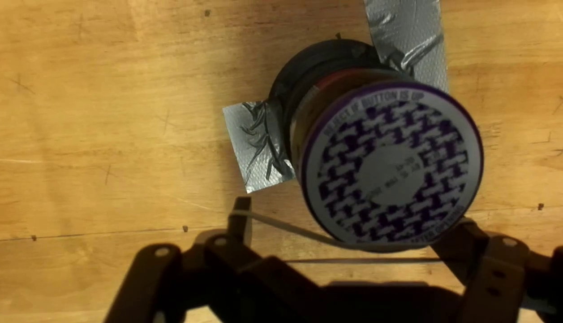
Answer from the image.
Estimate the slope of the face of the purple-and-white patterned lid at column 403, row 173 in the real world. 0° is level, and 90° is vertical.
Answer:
3°
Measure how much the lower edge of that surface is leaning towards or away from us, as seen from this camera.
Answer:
25° away
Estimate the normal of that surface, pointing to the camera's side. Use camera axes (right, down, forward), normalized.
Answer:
(0.00, 0.37, -0.93)
